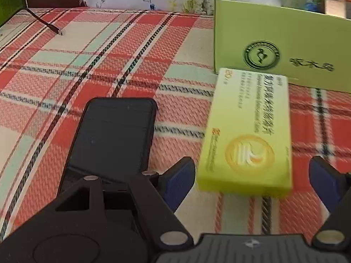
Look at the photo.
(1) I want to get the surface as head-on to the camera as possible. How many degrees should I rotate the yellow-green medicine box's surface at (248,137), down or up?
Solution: Turn it 36° down.
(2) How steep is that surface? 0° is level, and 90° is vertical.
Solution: 0°.
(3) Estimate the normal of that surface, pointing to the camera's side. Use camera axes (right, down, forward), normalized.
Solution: [-0.10, -0.60, -0.79]
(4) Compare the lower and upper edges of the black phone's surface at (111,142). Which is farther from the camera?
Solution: The upper edge.
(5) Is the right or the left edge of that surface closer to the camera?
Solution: The right edge.
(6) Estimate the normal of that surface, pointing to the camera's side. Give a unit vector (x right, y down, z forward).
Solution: [-0.11, -0.61, -0.79]
